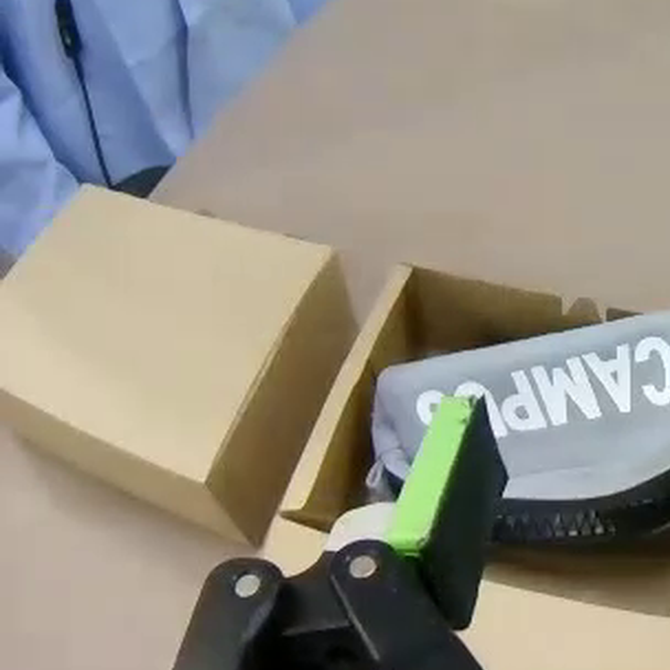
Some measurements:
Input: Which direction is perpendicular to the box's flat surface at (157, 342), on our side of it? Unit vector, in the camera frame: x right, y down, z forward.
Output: x=-0.14, y=-0.59, z=-0.80
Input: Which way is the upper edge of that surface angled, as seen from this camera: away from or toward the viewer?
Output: away from the viewer
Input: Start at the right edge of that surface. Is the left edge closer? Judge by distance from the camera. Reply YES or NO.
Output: NO
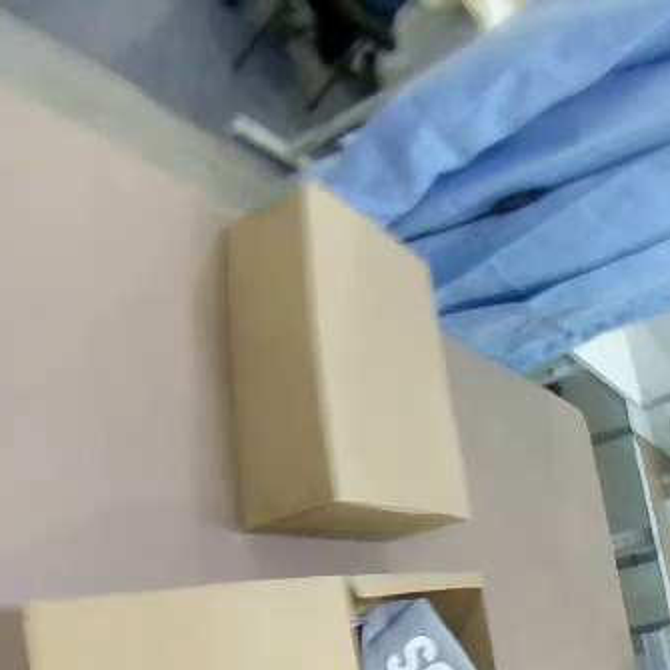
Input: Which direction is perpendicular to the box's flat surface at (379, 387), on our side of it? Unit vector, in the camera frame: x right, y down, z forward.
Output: x=0.77, y=-0.33, z=-0.55
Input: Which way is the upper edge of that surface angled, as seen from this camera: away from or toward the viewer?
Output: away from the viewer
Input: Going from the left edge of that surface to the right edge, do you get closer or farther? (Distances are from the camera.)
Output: farther
